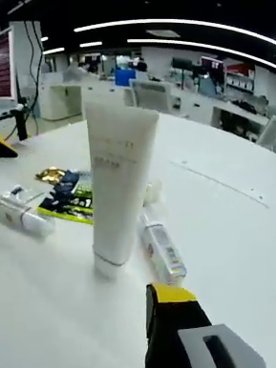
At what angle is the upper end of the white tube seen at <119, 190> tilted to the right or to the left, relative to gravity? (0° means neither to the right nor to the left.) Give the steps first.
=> Ends: upper <121, 103>; lower <108, 276>
Axis, lower to upper (right, down, forward): [0.11, -0.88, -0.45]
Up: [0.12, -0.85, -0.51]
Result: 0°
